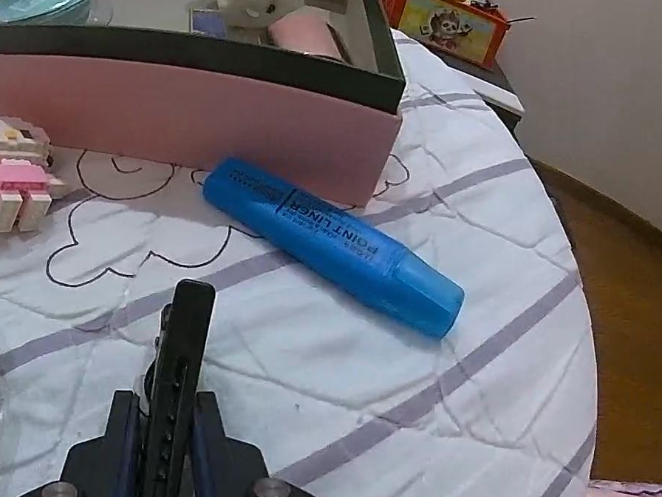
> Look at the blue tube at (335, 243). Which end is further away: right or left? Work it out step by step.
Ends: left (209, 173); right (454, 321)
Axis, right to left (right, down, forward): (-0.85, -0.50, 0.15)
Result: Left.
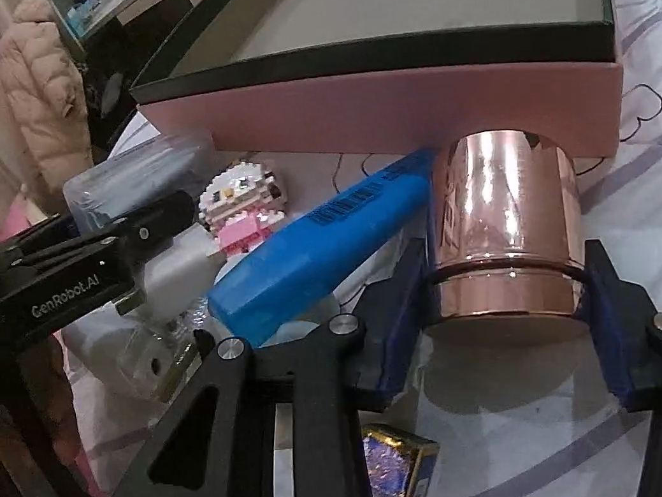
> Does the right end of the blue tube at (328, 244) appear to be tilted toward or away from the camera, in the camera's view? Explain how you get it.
Ends: right (439, 162); left (222, 326)
Axis, left to right (right, down, forward): (0.71, -0.54, 0.45)
Result: Away.
